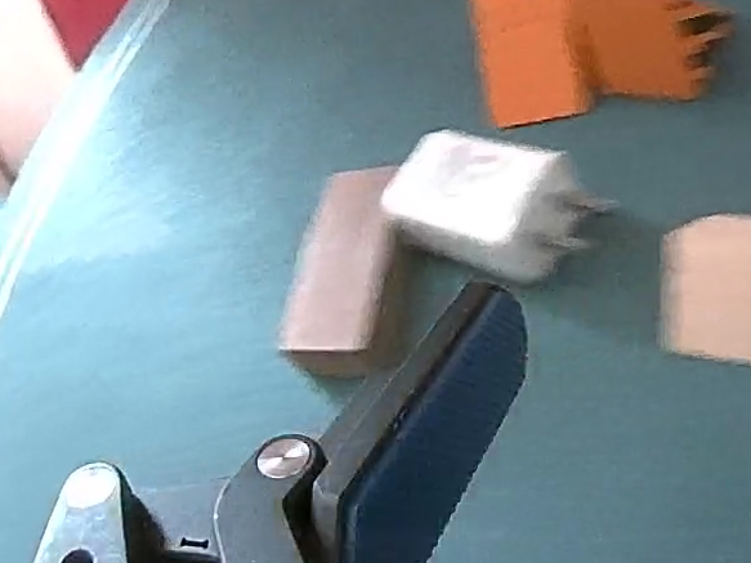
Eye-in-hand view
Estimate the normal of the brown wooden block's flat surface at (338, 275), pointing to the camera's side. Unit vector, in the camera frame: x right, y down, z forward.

[-0.49, -0.52, -0.70]

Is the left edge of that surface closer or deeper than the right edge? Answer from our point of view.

deeper

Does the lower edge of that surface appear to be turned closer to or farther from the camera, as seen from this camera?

closer

